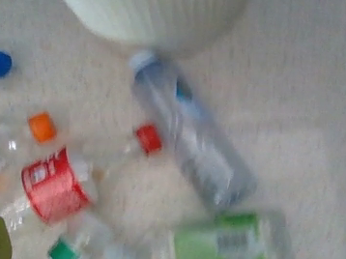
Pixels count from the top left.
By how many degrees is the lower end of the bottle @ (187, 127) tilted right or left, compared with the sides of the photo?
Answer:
Right by 34°.
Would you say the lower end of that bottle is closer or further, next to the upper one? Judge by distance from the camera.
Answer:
Closer.
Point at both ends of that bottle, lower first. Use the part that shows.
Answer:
(237, 203) and (137, 53)
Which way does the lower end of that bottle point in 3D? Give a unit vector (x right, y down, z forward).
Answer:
x=0.50, y=0.78, z=-0.37
